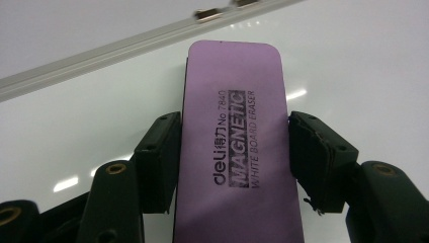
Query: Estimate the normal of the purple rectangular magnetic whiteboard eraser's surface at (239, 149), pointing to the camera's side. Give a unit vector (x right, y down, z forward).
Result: x=0.05, y=-0.40, z=-0.92
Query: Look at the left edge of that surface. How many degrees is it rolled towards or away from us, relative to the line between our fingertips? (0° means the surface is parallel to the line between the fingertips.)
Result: towards us by 3 deg
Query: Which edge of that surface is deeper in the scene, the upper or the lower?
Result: the upper edge
